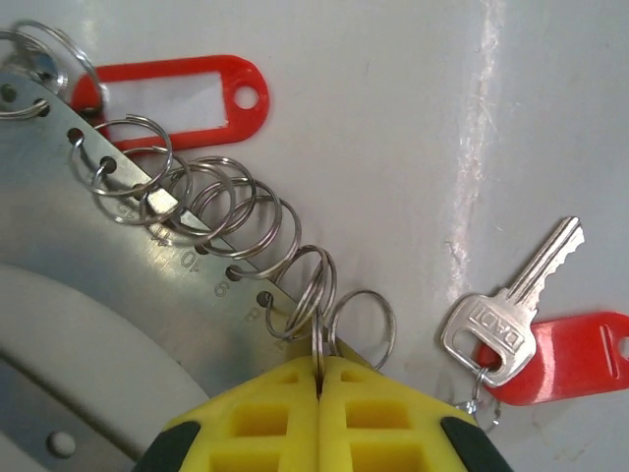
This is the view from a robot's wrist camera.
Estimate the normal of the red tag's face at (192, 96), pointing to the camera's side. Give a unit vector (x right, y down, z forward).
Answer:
x=0.04, y=0.12, z=-0.99
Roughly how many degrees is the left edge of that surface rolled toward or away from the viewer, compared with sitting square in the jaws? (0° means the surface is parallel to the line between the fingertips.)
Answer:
3° toward
